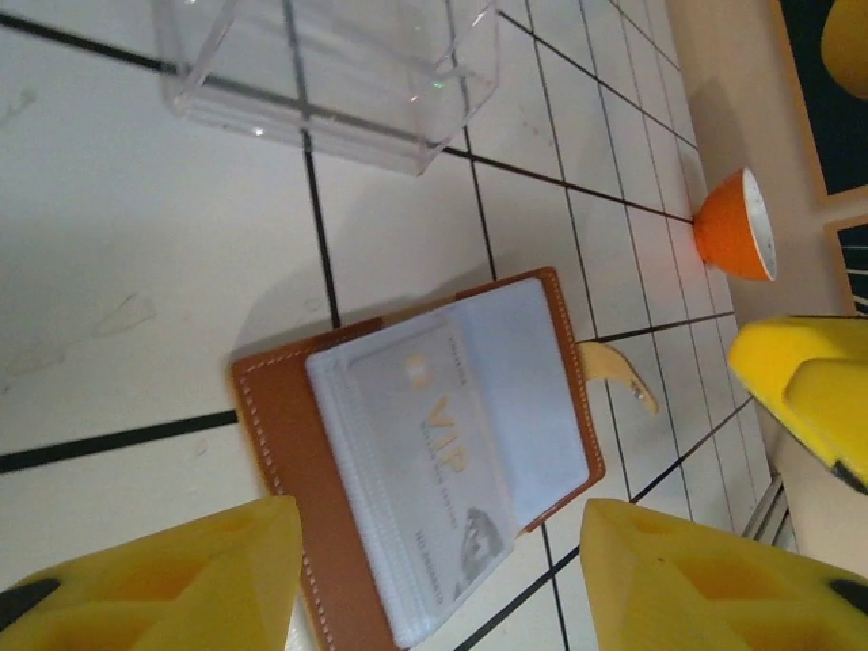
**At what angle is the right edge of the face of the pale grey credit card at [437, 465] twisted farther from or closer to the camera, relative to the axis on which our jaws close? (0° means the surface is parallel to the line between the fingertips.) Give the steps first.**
Normal (right, down, forward): x=0.72, y=-0.18, z=-0.67
Line between the fingertips: x=1.00, y=0.00, z=0.00
Result: farther from the camera by 46°

